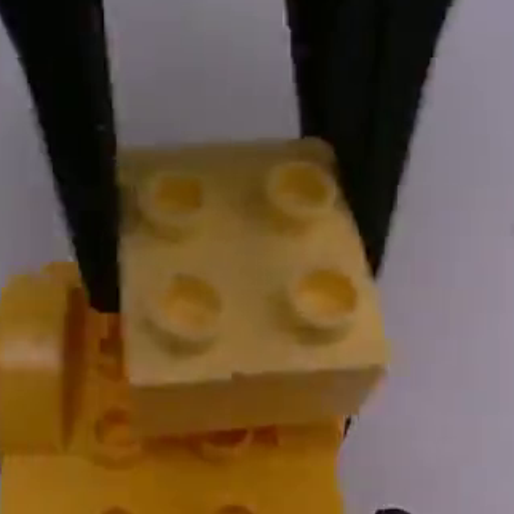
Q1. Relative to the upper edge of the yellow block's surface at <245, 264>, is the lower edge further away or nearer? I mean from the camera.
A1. nearer

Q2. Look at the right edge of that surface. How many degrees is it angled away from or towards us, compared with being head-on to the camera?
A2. 7° away

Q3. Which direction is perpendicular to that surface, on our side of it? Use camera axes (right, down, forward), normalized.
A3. x=0.11, y=-0.51, z=-0.85

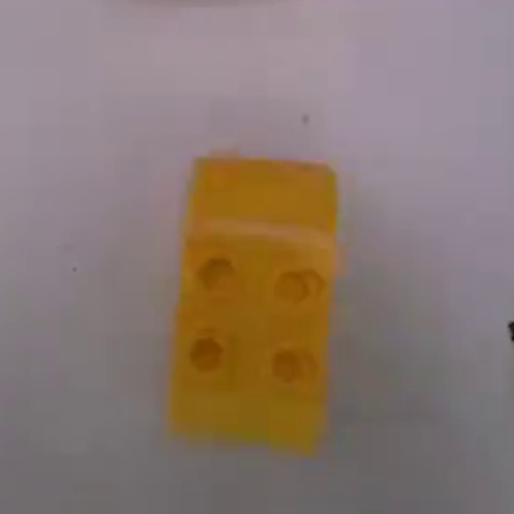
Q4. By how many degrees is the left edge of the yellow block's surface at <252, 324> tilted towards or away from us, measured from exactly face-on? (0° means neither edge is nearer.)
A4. 1° towards

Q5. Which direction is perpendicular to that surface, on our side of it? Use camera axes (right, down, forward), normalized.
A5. x=0.02, y=0.23, z=-0.97

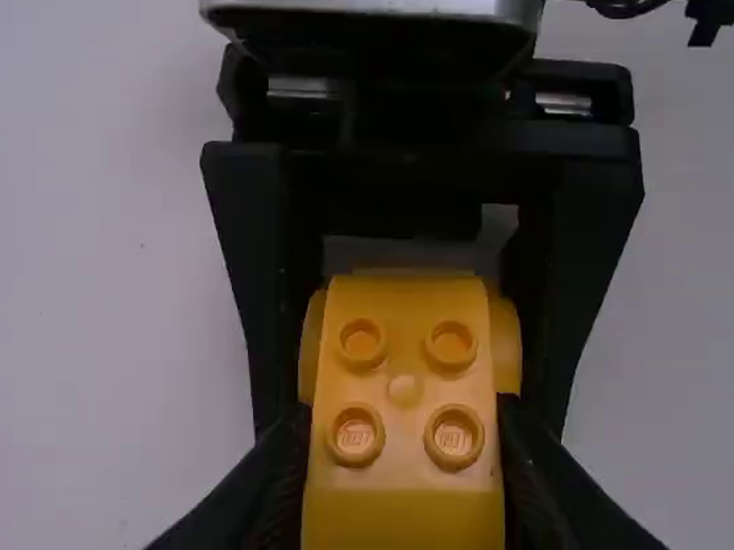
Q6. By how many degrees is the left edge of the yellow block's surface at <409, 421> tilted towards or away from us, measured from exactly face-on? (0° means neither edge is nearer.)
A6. 0°

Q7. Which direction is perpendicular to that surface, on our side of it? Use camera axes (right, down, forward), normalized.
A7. x=-0.07, y=-0.50, z=-0.86

